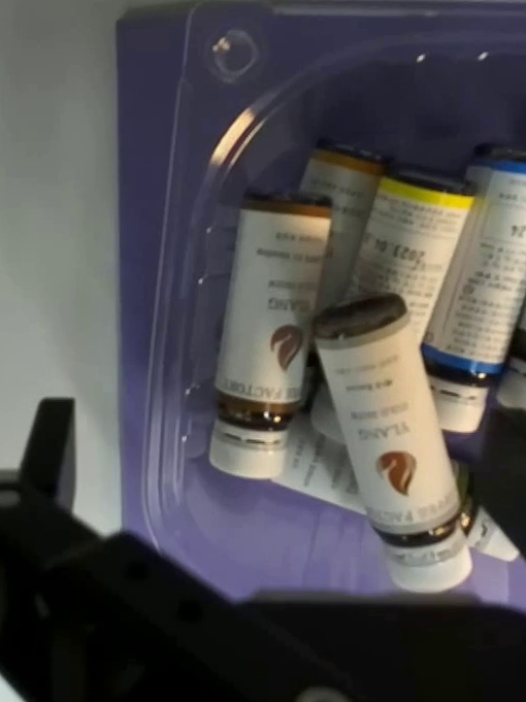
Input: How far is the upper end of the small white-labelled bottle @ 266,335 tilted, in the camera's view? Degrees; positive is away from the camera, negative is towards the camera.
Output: -12
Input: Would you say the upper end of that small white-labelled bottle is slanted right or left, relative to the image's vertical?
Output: Right
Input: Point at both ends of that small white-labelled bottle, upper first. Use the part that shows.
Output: 290,192 and 241,476
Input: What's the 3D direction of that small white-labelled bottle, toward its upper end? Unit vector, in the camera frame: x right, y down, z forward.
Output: (0.16, -0.96, -0.21)
